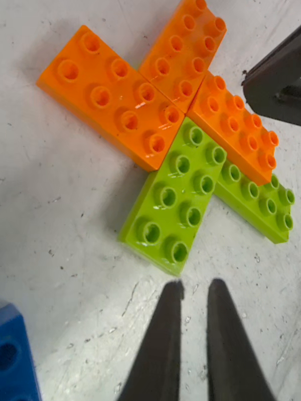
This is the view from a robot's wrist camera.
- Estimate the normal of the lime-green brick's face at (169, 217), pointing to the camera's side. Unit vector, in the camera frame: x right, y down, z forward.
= (0.51, -0.01, -0.86)
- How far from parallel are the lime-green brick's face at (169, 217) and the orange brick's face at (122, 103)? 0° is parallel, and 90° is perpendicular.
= 5 degrees
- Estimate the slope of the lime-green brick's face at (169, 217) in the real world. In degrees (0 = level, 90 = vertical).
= 0 degrees
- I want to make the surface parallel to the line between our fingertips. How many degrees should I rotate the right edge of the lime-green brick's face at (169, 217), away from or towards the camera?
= Turn it towards the camera by 35 degrees
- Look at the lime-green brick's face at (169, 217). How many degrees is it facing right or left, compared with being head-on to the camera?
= Right by 34 degrees
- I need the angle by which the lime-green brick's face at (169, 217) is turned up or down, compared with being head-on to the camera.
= Down by 2 degrees
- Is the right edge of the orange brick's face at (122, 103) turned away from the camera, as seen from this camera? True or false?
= True
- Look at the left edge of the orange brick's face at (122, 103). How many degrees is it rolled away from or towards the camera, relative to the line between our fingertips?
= Towards by 33 degrees
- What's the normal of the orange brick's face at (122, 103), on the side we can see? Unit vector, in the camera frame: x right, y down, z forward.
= (0.47, 0.06, -0.88)
